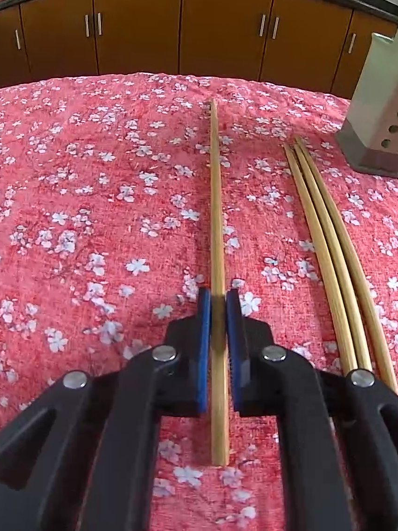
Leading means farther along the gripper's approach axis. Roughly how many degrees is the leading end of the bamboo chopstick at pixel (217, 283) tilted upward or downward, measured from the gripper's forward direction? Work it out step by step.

Ends: upper (213, 99); lower (221, 465)
Axis, lower to upper (right, down, forward): x=0.02, y=-0.85, z=0.53
Fingers: x=0.05, y=-0.38, z=0.92
Result: 35° up

